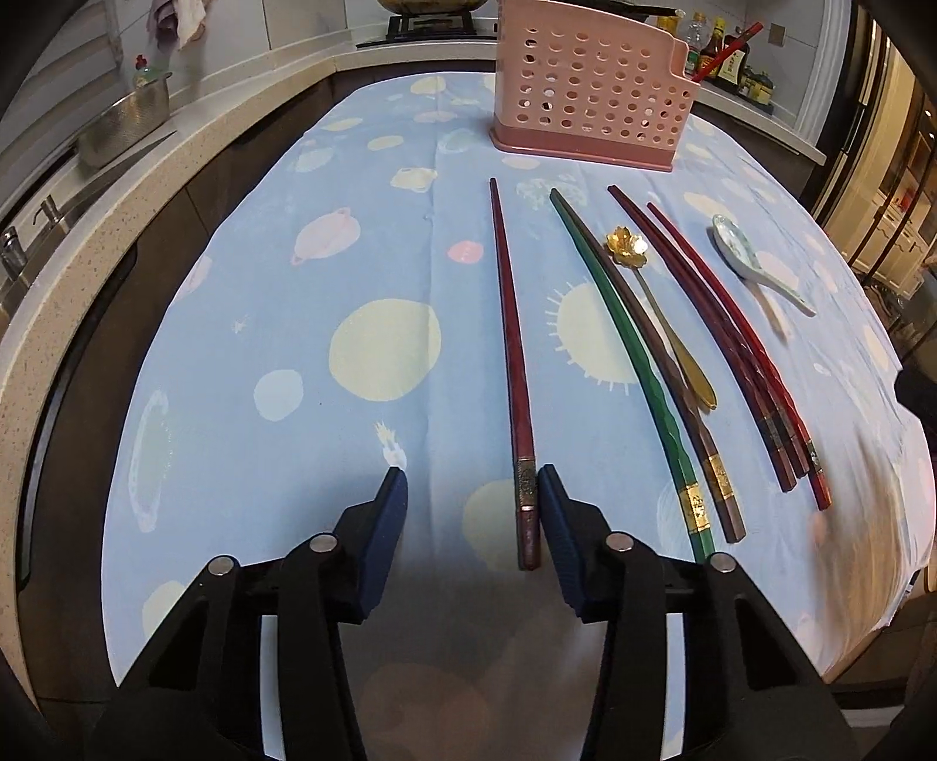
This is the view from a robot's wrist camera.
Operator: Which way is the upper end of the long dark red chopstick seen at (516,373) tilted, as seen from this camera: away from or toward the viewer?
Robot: Away
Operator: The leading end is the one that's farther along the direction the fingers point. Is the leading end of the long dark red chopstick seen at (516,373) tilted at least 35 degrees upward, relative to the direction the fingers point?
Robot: Yes
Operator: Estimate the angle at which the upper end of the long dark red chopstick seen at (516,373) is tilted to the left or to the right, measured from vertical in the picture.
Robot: 6 degrees left
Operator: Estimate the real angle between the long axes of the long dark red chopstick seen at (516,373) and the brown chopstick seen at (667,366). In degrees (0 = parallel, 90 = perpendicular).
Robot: 12 degrees
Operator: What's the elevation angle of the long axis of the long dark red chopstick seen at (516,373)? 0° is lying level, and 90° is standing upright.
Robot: 1 degree
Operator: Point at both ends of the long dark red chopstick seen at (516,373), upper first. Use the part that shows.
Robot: (492,178) and (530,570)
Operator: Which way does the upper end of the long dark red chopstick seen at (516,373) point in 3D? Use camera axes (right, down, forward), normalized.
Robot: [-0.01, -0.86, 0.51]
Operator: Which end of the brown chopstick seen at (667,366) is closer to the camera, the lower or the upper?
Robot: Lower
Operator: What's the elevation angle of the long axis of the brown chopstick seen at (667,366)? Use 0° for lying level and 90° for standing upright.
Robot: 0 degrees
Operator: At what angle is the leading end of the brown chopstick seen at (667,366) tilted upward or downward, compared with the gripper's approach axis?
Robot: 45 degrees up
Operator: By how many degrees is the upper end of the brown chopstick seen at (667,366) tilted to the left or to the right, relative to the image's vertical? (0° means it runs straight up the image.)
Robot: 27 degrees left
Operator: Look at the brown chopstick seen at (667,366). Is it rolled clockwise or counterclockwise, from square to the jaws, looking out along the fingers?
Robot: CCW
